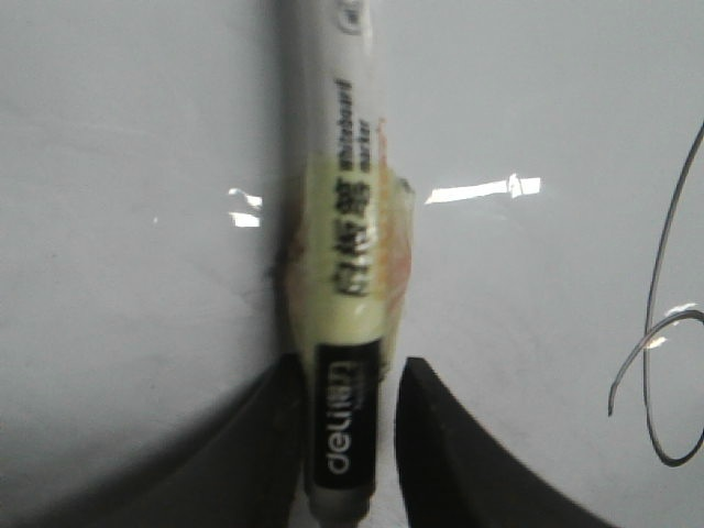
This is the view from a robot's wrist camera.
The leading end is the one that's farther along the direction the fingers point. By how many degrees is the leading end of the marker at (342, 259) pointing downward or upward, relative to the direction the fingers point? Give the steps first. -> Ends: upper (342, 0); lower (341, 527)
Axis, lower to upper (right, down, forward): x=0.00, y=-0.99, z=-0.10
Fingers: x=-0.01, y=-0.39, z=0.92
Result: Up by 73°.
